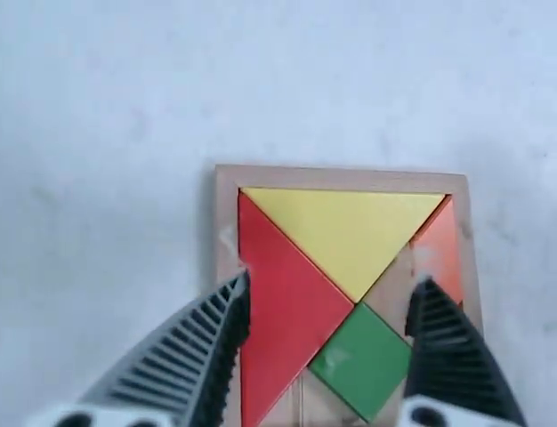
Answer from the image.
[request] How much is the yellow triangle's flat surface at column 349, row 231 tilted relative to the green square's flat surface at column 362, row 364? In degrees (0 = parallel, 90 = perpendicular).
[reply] 3 degrees
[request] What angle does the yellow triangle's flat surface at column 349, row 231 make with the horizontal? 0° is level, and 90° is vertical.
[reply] 2 degrees
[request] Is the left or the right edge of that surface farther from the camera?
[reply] the right edge
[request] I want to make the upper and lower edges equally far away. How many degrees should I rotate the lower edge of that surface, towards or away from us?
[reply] turn it away from us by 8 degrees
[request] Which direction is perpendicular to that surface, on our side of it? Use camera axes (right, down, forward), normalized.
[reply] [0.22, -0.17, -0.96]
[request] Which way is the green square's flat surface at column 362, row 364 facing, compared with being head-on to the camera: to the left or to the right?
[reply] to the right
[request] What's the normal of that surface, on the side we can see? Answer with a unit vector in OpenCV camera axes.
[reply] [0.22, -0.12, -0.97]
